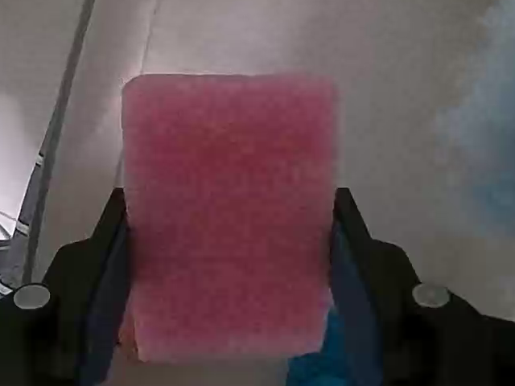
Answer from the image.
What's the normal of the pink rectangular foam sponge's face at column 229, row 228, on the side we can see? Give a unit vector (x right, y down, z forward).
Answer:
(0.11, 0.26, -0.96)
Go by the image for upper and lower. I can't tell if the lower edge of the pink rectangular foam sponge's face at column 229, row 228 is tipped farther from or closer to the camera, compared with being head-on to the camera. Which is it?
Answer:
Farther
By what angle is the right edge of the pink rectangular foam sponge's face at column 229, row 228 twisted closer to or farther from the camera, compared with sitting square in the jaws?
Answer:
Farther by 3 deg
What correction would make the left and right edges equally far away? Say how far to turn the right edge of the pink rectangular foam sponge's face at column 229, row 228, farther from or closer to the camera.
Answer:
Turn it closer to the camera by 4 deg
